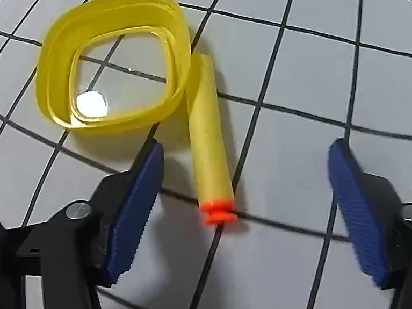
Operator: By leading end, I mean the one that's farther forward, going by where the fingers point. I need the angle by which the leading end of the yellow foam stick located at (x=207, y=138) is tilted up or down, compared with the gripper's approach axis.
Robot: 42° up.
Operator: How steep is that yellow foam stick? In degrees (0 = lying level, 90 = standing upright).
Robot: 2°.
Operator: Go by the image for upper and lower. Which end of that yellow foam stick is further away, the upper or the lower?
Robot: The upper end.
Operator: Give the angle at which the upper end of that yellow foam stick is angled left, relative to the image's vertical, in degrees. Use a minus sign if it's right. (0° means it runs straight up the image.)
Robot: 6
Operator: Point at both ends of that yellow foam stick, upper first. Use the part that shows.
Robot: (x=198, y=52) and (x=217, y=223)
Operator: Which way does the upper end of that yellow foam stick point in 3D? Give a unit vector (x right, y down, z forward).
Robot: [-0.10, -0.94, 0.32]
